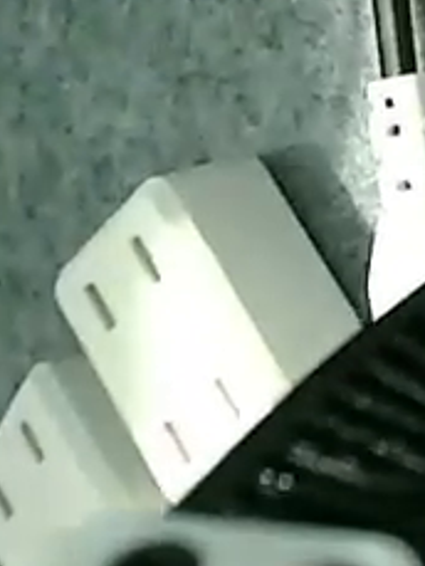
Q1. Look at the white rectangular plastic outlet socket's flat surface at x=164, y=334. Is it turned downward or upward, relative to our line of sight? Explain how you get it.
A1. Normal (right, down, forward): [-0.74, 0.24, -0.63]
Result: downward

